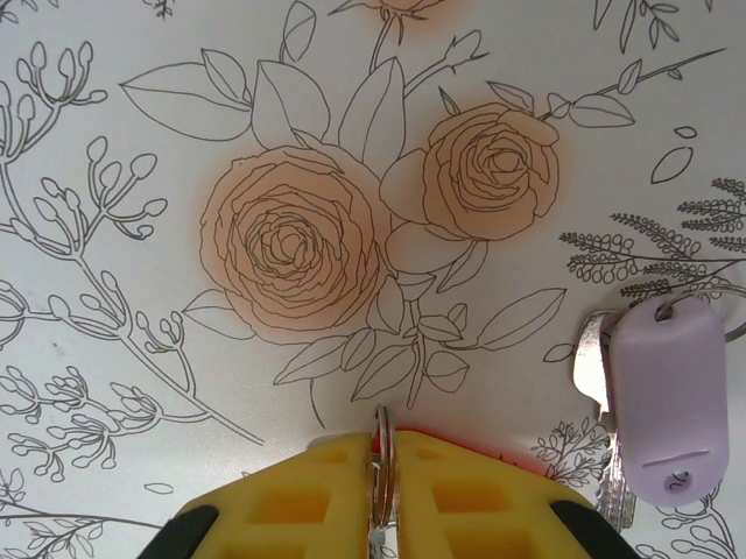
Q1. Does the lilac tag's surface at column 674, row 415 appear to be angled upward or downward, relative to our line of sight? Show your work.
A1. Normal (right, down, forward): x=-0.02, y=0.29, z=-0.96
Result: downward

